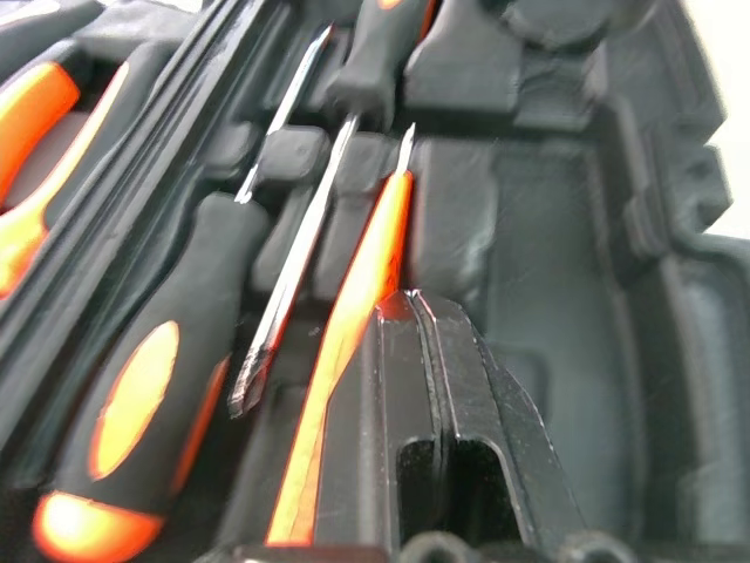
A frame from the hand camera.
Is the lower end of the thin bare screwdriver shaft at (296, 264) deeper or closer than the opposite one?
Closer.
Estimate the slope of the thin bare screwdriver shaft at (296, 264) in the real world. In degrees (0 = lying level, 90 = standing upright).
2°.
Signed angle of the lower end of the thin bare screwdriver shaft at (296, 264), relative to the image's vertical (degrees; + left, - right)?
21
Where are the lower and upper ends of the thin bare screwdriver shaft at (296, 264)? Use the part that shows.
(237, 417) and (354, 113)
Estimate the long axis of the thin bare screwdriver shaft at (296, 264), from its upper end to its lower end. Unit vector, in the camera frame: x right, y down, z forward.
x=-0.24, y=0.85, z=-0.46
